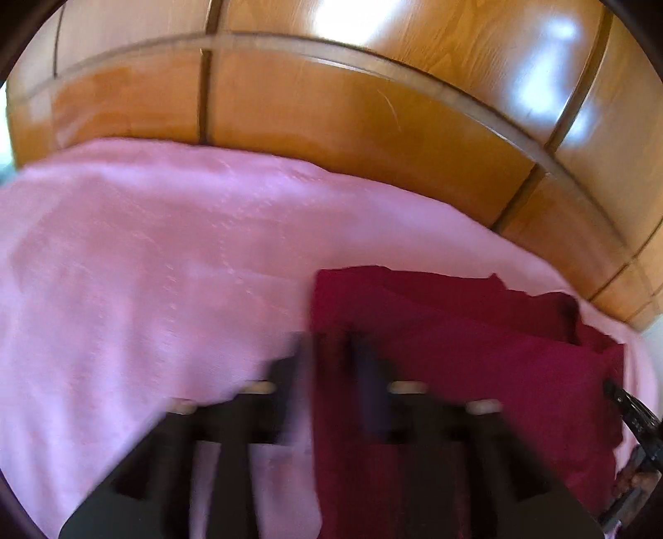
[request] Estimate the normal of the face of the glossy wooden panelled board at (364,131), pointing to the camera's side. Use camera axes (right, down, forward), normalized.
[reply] [-0.14, 0.71, -0.69]
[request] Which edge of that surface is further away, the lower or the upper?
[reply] the lower edge
